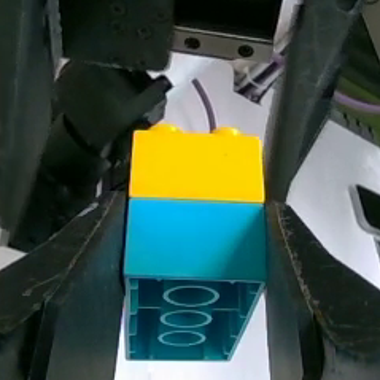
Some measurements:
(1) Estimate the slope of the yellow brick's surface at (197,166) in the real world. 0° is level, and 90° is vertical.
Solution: 31 deg
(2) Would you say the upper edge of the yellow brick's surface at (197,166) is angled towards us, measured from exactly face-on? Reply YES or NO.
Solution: NO
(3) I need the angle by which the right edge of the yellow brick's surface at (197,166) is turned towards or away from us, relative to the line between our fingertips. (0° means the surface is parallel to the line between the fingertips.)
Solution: away by 7 deg
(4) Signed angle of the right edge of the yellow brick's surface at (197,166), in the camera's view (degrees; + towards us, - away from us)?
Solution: -6
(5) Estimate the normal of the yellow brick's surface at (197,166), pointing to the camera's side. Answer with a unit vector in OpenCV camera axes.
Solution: (0.08, -0.52, -0.85)
